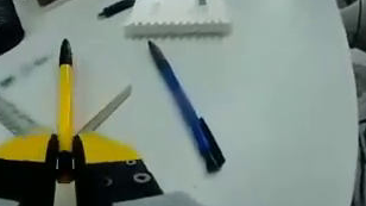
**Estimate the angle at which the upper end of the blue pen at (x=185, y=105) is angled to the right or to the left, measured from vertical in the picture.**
Left by 29 degrees

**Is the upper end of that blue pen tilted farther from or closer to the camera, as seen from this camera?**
Farther

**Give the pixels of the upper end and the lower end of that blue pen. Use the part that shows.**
(x=148, y=41) and (x=218, y=169)

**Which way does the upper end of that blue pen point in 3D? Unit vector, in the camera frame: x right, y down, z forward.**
x=-0.40, y=-0.69, z=0.60

